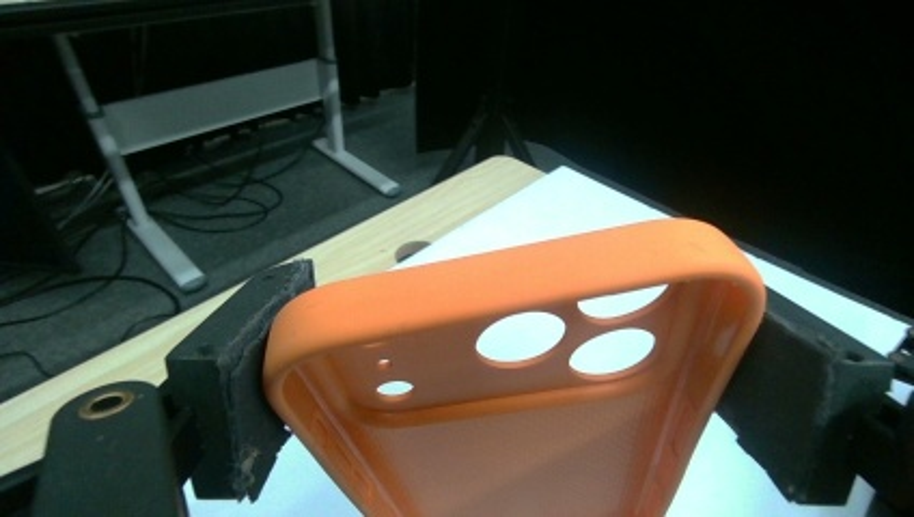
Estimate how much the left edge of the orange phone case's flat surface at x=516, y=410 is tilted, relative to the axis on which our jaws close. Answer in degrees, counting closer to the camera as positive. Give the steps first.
Normal (right, down, forward): [0.06, 0.61, -0.79]
Line between the fingertips: [1.00, 0.00, 0.00]
Result: 4

